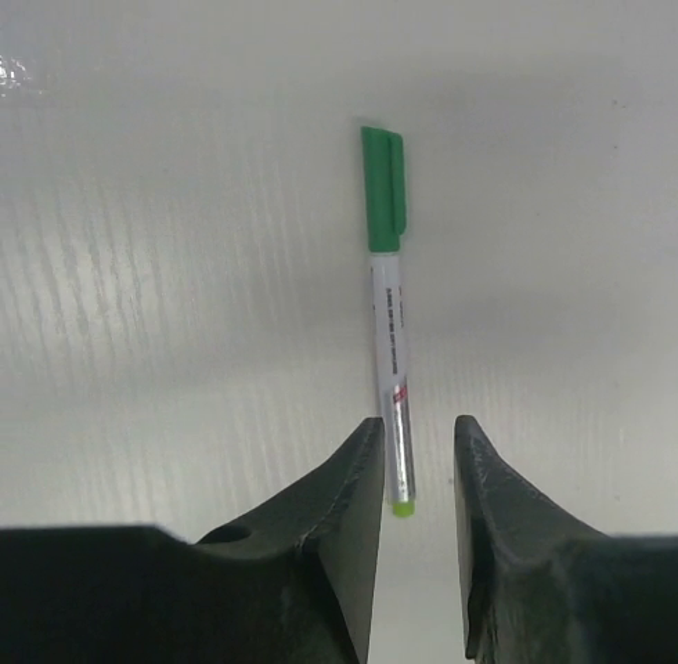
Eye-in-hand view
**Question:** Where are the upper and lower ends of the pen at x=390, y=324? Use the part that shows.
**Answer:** x=379, y=127 and x=401, y=517

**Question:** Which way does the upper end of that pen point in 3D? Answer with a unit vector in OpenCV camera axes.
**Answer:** x=-0.08, y=-0.96, z=-0.25

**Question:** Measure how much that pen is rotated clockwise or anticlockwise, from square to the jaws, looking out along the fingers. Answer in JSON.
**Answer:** {"direction": "anticlockwise", "degrees": 2}

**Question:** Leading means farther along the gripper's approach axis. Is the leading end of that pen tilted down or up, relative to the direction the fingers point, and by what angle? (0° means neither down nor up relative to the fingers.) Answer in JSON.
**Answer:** {"direction": "up", "degrees": 58}

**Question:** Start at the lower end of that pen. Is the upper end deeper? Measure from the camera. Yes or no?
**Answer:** no

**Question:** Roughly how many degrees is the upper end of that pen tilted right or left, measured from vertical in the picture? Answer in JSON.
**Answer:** {"direction": "left", "degrees": 3}

